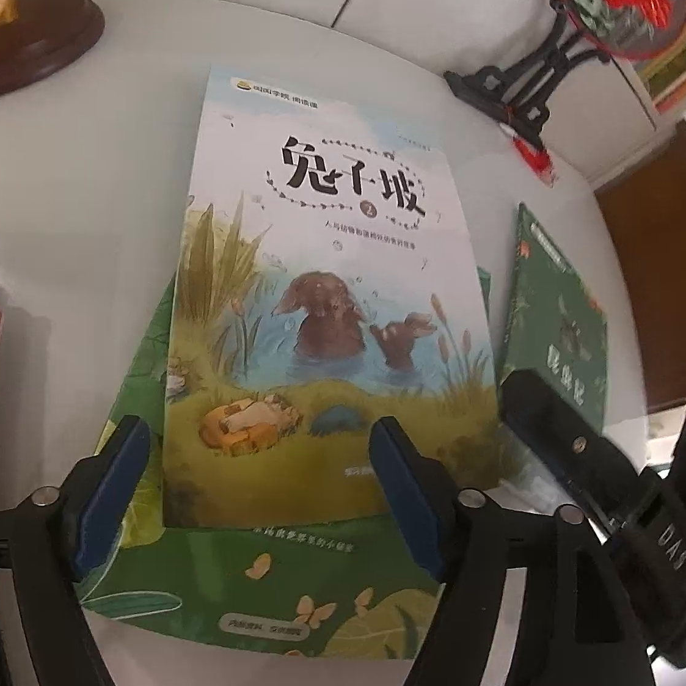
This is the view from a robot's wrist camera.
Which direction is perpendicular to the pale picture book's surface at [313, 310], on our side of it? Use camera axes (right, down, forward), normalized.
(0.50, -0.23, -0.83)
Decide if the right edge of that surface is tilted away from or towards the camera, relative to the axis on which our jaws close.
Away
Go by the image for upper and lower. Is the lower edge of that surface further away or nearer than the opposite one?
Nearer
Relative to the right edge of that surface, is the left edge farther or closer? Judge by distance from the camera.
Closer
